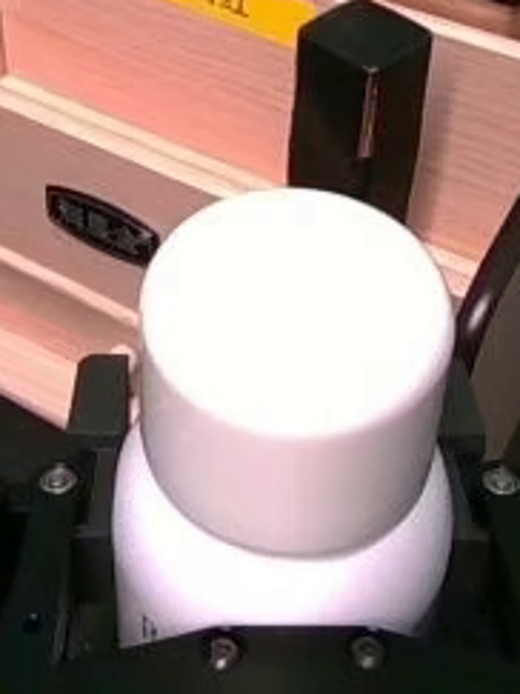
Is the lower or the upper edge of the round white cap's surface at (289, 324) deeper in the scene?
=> the upper edge
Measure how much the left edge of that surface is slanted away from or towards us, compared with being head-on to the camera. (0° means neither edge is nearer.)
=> towards us by 3°
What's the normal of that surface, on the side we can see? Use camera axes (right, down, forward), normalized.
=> (0.02, -0.64, -0.77)
